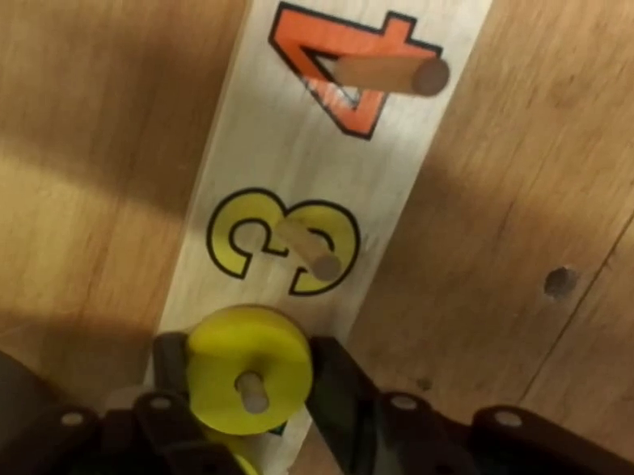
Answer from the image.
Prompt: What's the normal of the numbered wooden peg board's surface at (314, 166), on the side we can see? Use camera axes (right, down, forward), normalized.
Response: x=0.28, y=0.29, z=-0.92

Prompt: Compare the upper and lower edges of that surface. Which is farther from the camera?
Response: lower

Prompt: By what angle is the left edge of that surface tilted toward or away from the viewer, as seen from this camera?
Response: toward by 16°

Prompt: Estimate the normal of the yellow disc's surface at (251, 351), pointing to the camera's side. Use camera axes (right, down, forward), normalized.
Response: x=0.19, y=0.21, z=-0.96

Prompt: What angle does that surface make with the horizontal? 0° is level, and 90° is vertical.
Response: 7°

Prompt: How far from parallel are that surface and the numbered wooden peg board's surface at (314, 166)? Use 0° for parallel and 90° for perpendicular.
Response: 7°

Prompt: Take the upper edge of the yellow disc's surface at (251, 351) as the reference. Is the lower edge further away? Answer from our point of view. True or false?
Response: true

